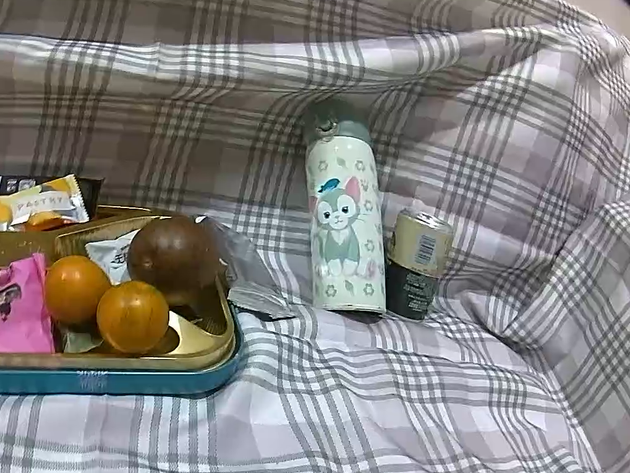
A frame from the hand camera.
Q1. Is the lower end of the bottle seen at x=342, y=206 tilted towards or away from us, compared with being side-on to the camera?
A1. Towards

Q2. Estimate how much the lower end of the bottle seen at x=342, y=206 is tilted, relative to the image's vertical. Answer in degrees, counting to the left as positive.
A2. -6

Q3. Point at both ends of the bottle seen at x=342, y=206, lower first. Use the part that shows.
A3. x=348, y=313 and x=327, y=101

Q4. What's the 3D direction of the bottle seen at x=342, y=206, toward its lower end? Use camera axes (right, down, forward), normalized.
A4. x=0.04, y=0.97, z=-0.25

